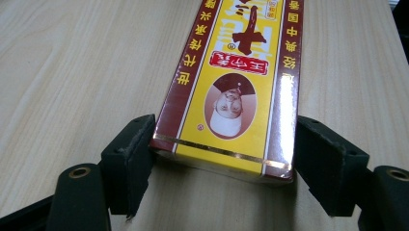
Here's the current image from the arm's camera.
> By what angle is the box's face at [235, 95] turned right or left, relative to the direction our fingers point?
Left by 1°
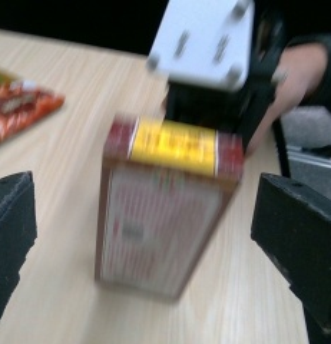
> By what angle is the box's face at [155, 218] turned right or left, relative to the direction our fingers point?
Left by 14°
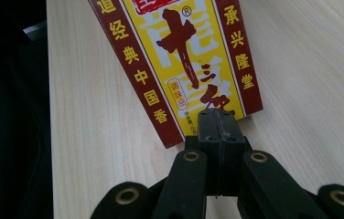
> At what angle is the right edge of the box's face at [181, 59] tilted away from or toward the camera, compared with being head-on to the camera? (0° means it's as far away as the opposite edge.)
Away from the camera by 6°
